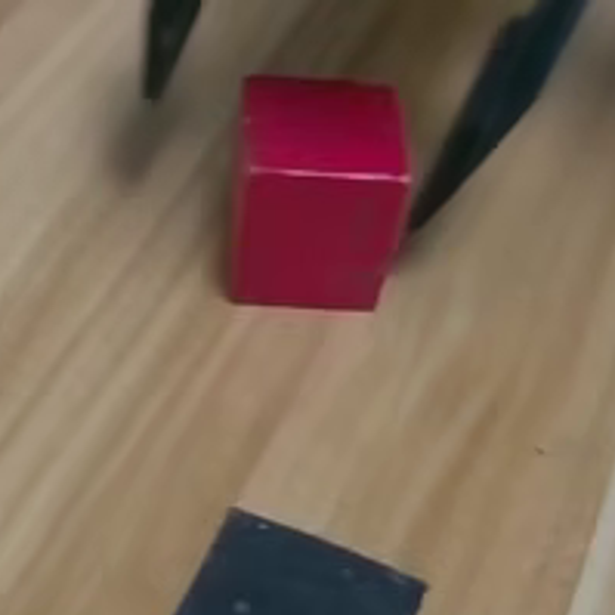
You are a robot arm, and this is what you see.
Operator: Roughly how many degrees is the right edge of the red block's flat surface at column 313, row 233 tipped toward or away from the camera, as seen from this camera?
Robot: 5° away
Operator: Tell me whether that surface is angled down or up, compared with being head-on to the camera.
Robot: Down
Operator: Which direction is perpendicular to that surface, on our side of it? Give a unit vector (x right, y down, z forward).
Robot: (0.07, 0.63, -0.77)
